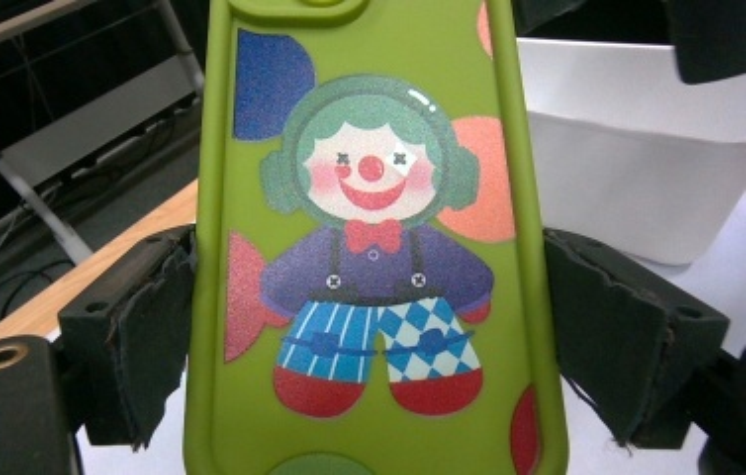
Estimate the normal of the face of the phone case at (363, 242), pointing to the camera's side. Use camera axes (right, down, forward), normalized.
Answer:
[0.12, -0.23, -0.97]
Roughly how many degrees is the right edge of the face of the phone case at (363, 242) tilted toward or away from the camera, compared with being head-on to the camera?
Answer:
6 degrees away
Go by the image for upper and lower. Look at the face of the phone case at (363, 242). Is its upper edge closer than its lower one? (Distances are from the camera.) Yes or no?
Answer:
no
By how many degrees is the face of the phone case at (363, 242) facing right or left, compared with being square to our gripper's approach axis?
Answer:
1 degree right
